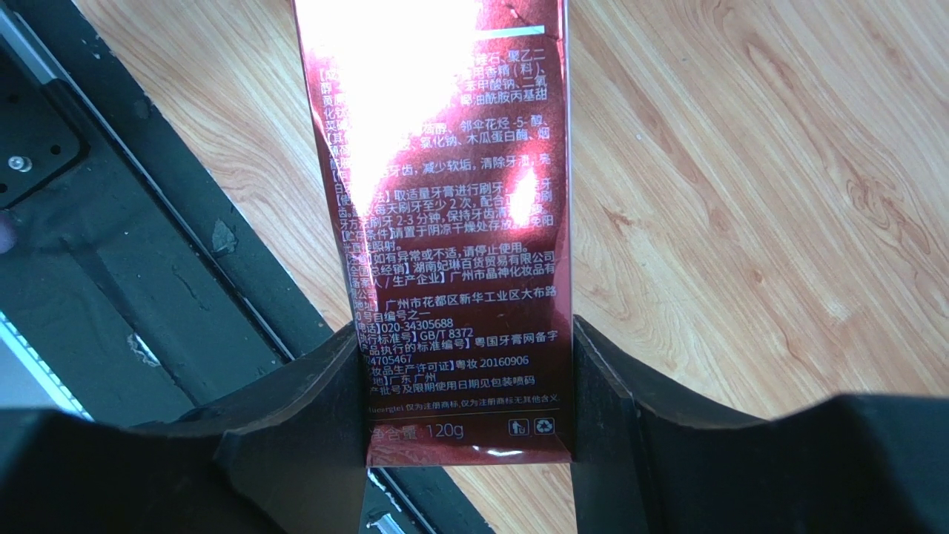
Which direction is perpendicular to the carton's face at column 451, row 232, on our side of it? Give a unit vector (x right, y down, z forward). [0.01, 0.23, -0.97]
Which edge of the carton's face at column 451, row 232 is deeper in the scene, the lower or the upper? Lower.
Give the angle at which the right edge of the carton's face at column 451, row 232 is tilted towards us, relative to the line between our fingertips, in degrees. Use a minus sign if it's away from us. -1
